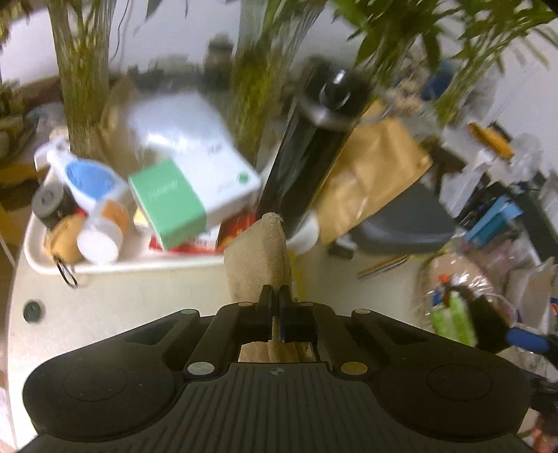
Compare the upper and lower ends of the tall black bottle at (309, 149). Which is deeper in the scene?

The lower end

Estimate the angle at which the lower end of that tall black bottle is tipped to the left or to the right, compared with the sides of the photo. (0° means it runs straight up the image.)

To the left by 24°

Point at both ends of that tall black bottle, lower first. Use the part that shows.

(273, 231) and (345, 68)

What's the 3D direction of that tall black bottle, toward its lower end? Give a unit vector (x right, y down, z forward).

x=-0.27, y=0.59, z=0.76

